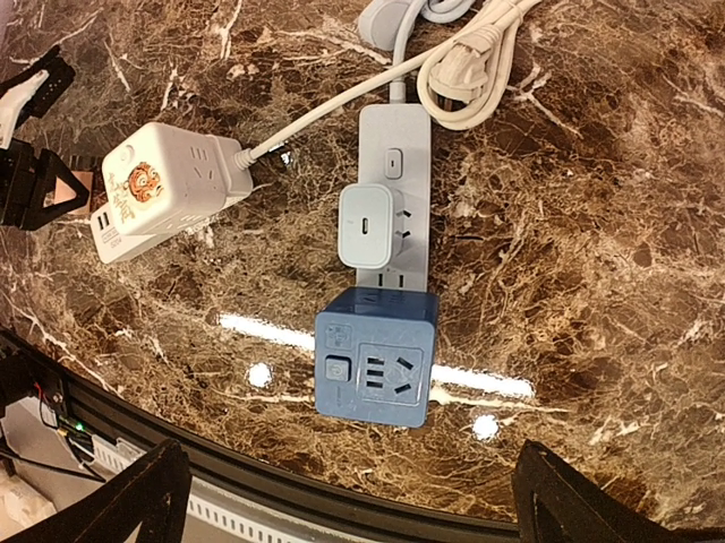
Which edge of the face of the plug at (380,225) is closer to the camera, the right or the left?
right
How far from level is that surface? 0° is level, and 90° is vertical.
2°
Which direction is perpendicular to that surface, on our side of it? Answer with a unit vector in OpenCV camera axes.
(-0.25, 0.13, -0.96)
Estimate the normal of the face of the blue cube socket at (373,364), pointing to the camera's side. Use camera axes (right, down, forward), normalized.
(-0.21, 0.15, -0.97)
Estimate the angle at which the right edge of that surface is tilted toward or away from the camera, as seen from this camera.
toward by 11°
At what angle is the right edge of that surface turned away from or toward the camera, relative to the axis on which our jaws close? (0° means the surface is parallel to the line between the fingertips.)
toward by 13°
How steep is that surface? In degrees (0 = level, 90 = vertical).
1°
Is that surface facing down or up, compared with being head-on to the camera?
down
